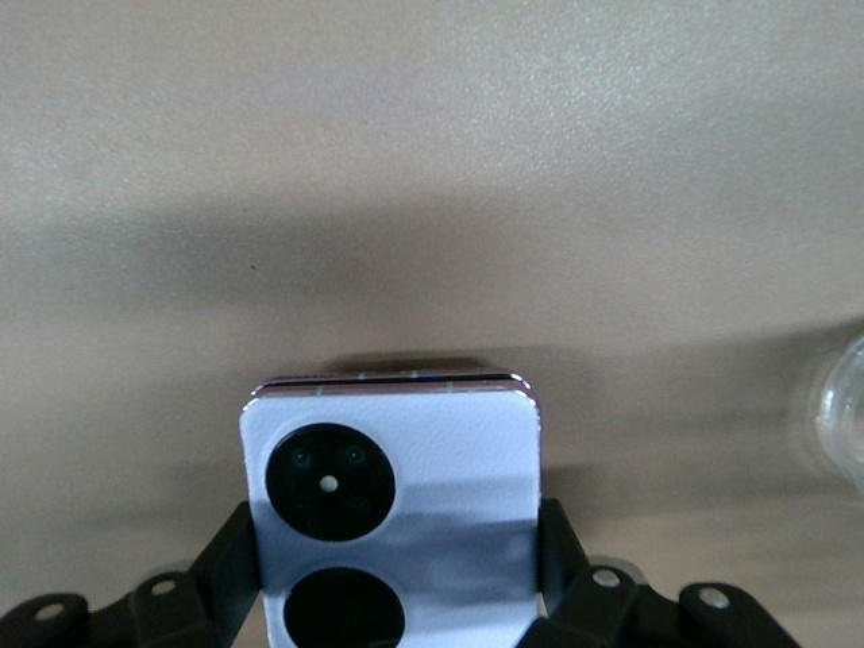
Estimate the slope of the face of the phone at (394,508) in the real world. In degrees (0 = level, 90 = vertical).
6 degrees.
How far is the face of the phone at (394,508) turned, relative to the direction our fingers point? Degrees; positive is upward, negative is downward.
-5
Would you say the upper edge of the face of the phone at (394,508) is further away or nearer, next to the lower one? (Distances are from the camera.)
Nearer.
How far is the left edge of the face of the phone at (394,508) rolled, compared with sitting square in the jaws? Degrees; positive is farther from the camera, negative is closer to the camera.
-2
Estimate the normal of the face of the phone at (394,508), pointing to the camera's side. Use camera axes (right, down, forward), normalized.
x=0.03, y=0.19, z=-0.98
